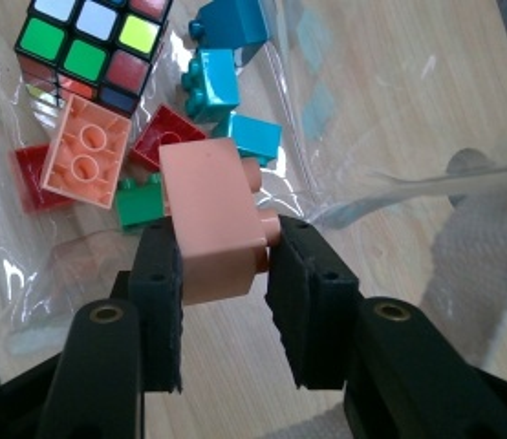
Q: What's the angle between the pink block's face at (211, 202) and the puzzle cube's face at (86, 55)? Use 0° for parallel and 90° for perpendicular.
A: 30°
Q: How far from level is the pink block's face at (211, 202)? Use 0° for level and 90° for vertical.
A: 29°
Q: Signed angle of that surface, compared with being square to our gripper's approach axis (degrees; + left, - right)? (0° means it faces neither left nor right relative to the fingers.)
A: 3
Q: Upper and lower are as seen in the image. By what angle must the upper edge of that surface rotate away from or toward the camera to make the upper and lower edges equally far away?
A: turn it 29° toward the camera
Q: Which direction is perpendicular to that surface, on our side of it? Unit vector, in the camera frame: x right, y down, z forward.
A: (0.11, -0.45, -0.89)
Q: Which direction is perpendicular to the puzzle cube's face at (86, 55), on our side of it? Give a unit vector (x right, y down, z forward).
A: (0.41, -0.02, -0.91)
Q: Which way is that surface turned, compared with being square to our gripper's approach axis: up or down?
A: up
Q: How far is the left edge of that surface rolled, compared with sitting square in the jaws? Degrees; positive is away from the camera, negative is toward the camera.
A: -15
